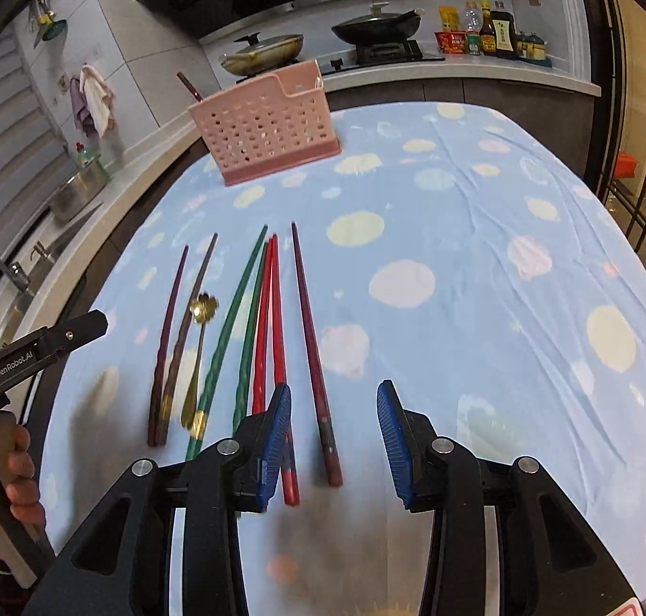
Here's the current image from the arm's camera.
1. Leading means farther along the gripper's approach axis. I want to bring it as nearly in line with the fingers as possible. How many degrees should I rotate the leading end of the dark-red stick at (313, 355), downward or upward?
Turn it downward by 37°
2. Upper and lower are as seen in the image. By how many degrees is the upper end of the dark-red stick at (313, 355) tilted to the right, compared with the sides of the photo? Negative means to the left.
-9
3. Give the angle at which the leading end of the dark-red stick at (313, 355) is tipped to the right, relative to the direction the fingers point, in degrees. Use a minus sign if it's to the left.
-12
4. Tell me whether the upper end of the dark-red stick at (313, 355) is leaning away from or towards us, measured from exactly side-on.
Away from us
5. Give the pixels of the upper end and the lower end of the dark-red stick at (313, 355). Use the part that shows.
(293, 222) and (336, 487)
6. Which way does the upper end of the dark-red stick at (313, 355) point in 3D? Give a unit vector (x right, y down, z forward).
x=-0.15, y=-0.76, z=0.64
